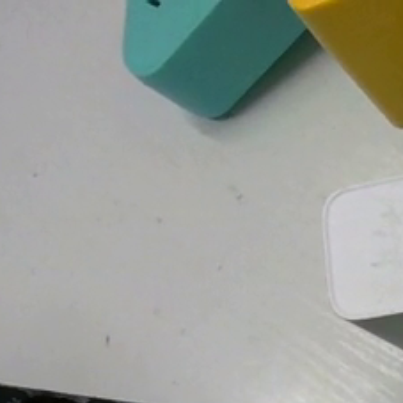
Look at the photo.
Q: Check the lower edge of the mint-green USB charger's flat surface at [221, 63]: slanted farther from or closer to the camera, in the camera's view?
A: farther
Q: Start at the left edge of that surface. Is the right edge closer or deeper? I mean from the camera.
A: deeper
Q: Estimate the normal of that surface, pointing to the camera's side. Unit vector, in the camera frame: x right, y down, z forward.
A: x=0.21, y=0.67, z=-0.71
